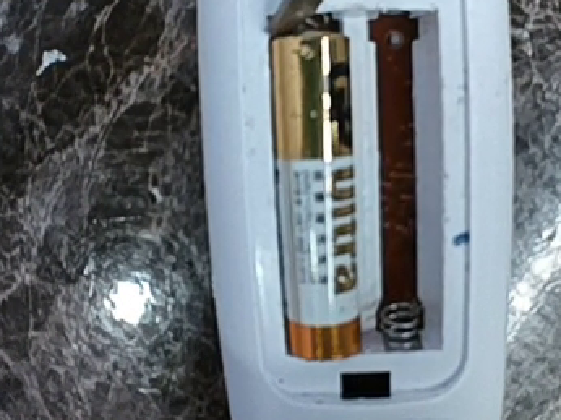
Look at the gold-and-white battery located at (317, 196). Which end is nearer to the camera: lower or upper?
upper
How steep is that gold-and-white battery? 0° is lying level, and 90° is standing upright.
2 deg
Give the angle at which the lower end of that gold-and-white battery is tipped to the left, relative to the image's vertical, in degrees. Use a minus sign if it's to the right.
-3
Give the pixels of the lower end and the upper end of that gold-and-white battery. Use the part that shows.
(327, 360) and (309, 31)
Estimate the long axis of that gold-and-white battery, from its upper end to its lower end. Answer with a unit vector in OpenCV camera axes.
[0.07, 0.98, 0.19]
